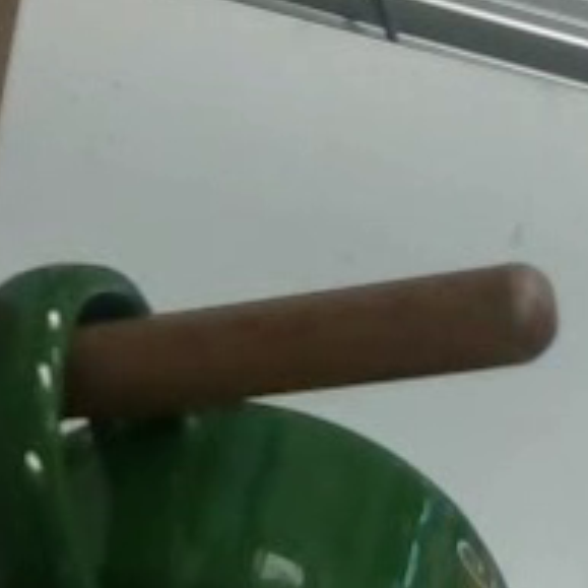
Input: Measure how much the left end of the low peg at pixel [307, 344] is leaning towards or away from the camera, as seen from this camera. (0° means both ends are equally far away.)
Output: 18 deg away
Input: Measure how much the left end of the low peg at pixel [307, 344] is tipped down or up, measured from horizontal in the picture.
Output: 8 deg down
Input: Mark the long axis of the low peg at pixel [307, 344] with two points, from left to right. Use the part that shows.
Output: [67, 376] and [557, 310]
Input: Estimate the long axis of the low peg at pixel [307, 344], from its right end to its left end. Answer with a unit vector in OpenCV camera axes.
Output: (-0.94, 0.13, 0.31)
